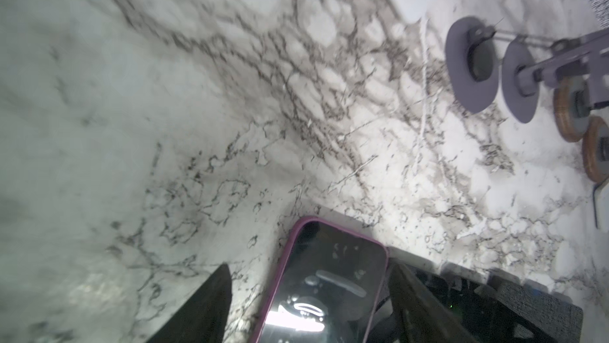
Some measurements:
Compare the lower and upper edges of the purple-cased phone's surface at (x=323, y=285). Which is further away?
the lower edge
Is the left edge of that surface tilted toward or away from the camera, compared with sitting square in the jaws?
toward the camera
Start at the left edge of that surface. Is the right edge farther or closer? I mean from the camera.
farther
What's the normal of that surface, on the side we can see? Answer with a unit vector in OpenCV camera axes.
x=0.39, y=0.09, z=-0.92
